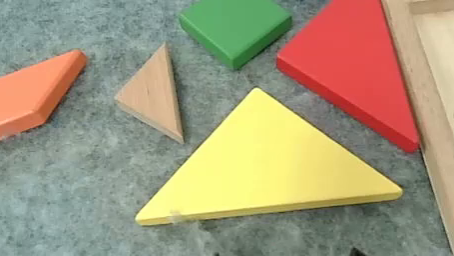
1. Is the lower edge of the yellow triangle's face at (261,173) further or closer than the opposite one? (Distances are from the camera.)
Closer
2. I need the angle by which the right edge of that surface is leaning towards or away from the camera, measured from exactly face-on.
Towards the camera by 4°
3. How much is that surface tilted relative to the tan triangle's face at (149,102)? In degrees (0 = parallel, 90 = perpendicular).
5°
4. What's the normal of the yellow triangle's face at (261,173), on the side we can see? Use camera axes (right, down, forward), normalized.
[-0.13, -0.54, -0.83]
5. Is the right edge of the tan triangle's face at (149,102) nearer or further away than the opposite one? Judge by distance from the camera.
Nearer
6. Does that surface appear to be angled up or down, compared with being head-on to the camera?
Up
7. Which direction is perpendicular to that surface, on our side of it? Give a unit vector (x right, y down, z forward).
[-0.16, -0.47, -0.87]
